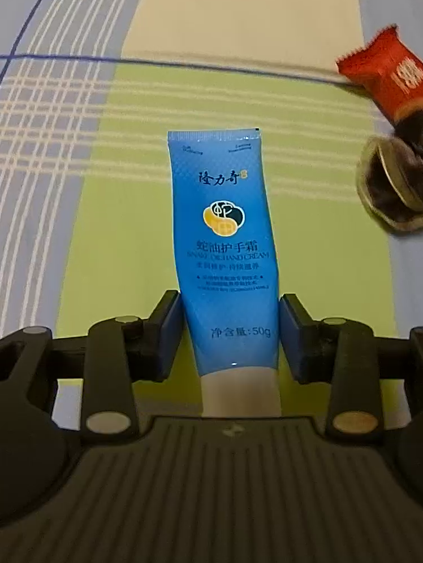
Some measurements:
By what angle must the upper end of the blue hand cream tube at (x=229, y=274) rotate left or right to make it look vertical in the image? turn it 5 degrees right
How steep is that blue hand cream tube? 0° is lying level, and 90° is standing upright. 6 degrees
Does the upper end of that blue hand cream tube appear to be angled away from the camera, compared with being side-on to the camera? yep
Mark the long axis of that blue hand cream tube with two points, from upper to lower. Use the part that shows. (x=217, y=127) and (x=243, y=419)
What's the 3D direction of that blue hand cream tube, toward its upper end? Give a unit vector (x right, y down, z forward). [-0.08, -0.99, 0.11]
